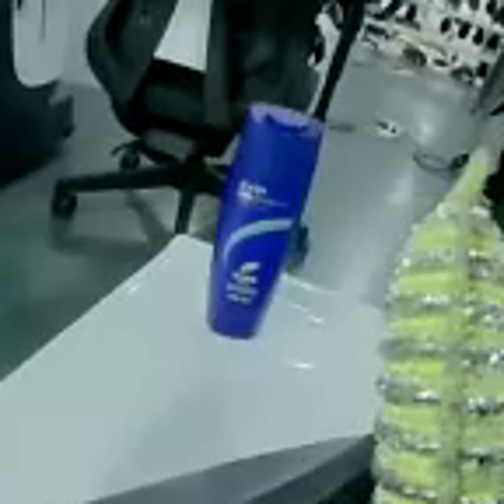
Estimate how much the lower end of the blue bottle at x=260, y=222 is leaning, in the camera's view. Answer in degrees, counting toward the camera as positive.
-30

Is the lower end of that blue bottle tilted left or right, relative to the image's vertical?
left

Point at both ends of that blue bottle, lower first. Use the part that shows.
x=231, y=337 and x=291, y=110

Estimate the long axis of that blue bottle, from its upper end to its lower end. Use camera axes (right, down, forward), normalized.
[-0.21, 0.83, 0.52]

